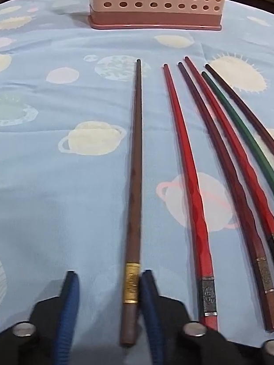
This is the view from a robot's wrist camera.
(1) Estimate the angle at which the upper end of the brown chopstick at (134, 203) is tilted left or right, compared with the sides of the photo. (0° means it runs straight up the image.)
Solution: Right by 2°.
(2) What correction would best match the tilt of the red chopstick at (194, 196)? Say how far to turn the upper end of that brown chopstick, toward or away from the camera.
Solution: 0°.
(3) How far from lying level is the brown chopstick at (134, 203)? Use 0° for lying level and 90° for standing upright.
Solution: 0°.
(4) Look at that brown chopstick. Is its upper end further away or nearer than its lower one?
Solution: Further away.
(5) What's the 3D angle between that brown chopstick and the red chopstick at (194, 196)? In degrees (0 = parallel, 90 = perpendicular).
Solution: 3°.
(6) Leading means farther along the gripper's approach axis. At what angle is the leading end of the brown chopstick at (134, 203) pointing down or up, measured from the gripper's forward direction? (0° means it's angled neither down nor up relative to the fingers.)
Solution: Up by 44°.
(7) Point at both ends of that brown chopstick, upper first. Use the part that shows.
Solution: (138, 59) and (126, 348)
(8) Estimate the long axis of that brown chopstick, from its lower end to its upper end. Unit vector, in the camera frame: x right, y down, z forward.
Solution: (0.03, -0.80, 0.60)
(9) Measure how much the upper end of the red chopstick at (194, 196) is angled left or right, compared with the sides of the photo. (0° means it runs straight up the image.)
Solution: Left by 9°.
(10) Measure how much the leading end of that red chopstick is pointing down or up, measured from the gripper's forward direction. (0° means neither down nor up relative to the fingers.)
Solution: Up by 44°.
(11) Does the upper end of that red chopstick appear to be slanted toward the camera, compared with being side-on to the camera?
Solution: No.
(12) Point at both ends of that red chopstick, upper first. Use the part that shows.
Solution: (165, 65) and (208, 330)
